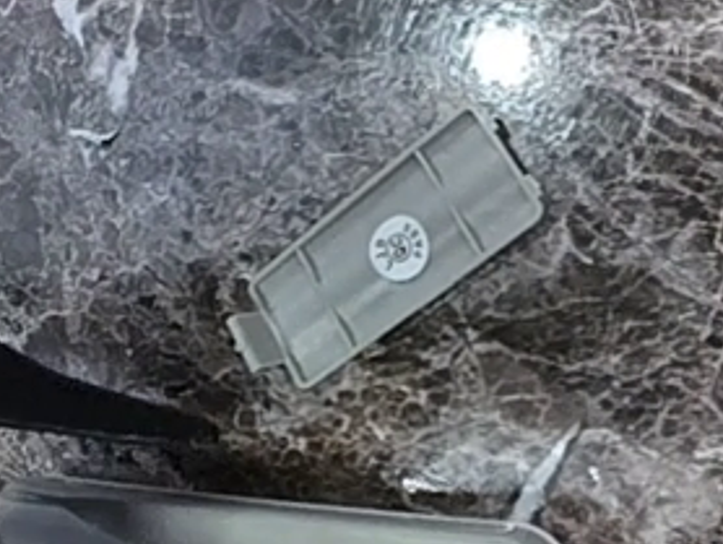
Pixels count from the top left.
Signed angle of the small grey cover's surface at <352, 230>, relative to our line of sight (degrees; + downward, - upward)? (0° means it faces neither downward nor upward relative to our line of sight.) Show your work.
Normal (right, down, forward): (-0.52, -0.06, -0.85)
Result: -7
